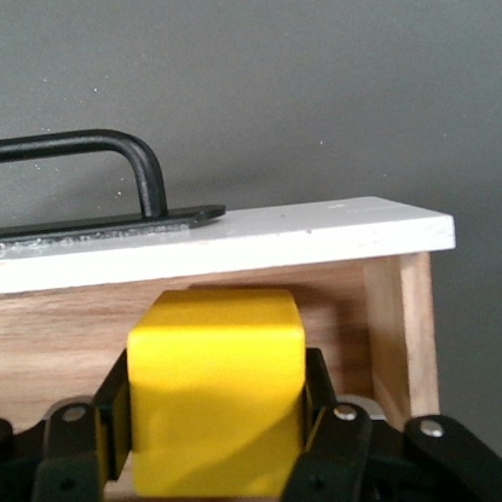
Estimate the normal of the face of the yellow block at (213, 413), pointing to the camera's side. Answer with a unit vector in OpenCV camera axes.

[0.01, 0.11, -0.99]

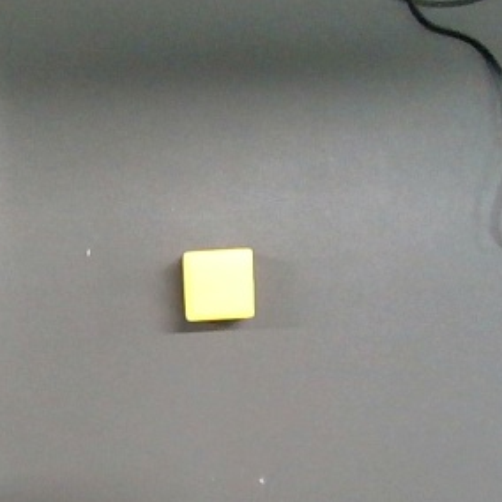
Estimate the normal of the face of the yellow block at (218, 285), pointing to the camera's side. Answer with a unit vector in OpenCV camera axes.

[0.19, -0.03, -0.98]

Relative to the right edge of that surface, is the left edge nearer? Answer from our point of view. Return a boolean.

True

